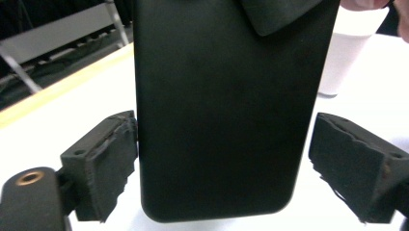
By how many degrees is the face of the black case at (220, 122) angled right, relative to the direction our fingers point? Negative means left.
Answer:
6
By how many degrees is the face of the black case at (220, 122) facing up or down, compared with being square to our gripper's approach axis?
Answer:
1° down
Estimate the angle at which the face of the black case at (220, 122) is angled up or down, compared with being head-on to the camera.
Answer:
20° down
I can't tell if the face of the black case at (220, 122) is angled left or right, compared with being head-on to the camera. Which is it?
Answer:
right
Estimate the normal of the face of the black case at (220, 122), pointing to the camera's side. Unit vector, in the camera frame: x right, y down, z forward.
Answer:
x=0.10, y=0.31, z=-0.94
